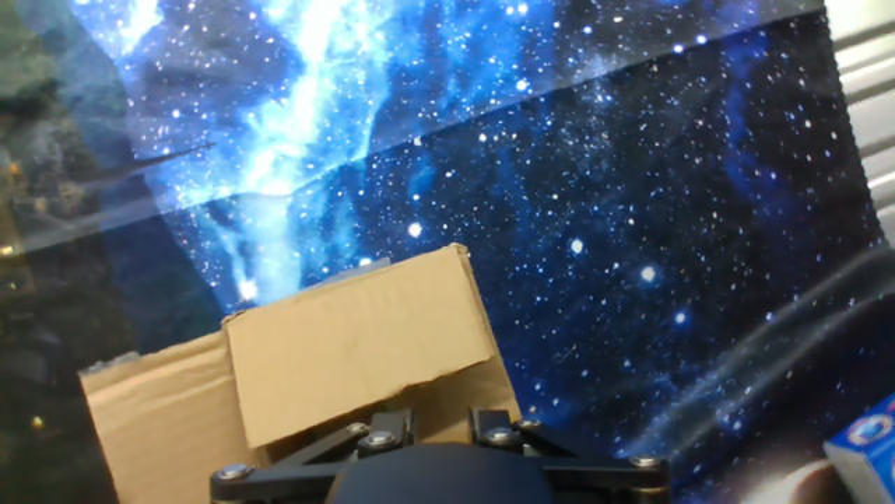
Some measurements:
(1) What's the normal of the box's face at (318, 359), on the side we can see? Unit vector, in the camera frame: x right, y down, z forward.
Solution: [-0.11, -0.48, -0.87]
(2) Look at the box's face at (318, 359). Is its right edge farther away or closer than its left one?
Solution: Closer
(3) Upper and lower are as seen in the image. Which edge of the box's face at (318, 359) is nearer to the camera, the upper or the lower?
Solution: Lower
